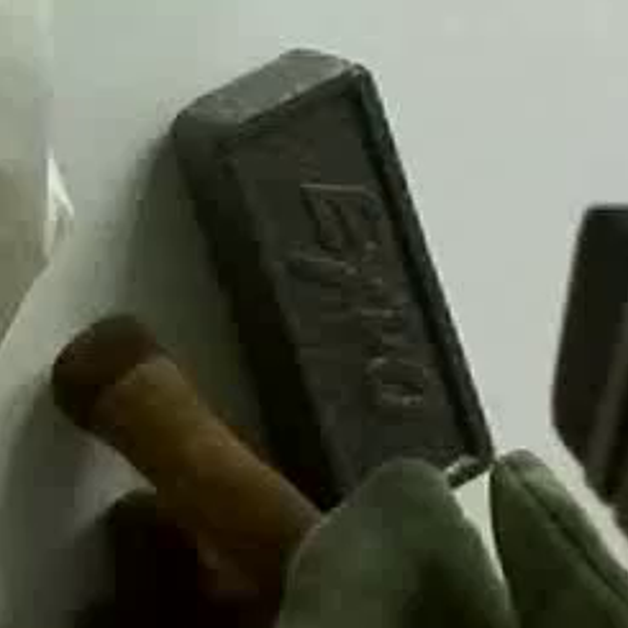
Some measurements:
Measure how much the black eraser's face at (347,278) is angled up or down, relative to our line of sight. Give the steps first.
Normal (right, down, forward): x=0.53, y=0.18, z=-0.83
Result: 11° down
